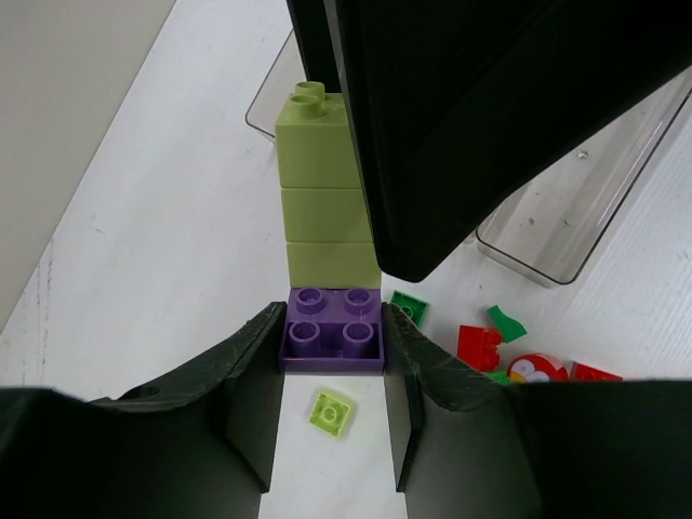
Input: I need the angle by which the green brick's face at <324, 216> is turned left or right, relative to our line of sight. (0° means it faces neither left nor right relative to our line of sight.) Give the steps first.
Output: Normal (right, down, forward): (-0.05, 0.58, -0.81)
Result: Left by 6 degrees.
